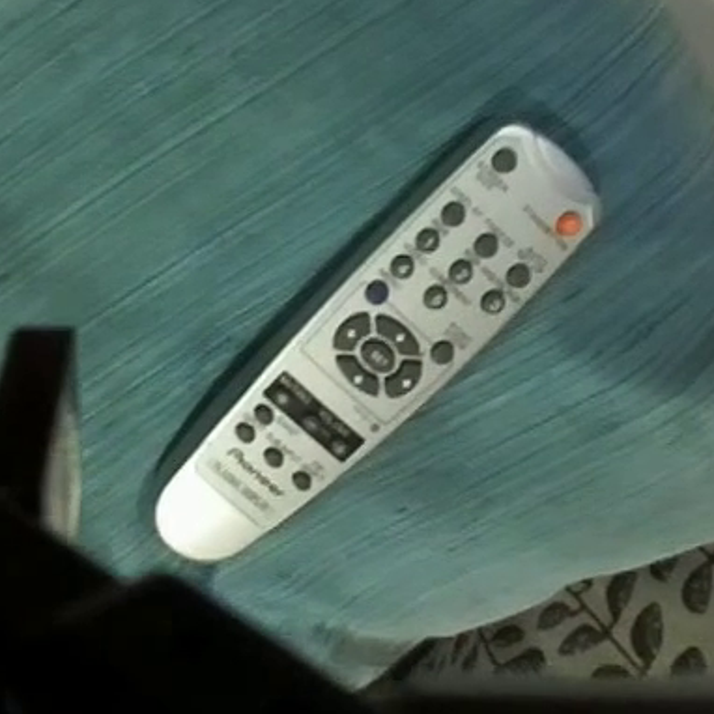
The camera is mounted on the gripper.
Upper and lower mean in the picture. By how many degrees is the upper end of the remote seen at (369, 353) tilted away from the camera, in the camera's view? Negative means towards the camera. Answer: -4
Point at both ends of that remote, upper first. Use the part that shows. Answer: (563, 152) and (177, 552)
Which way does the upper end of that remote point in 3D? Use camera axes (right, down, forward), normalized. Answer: (0.69, -0.72, -0.08)
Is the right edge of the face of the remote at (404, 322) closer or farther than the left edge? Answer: Farther.
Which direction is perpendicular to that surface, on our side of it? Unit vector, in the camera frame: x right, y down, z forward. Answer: (0.22, 0.29, -0.93)
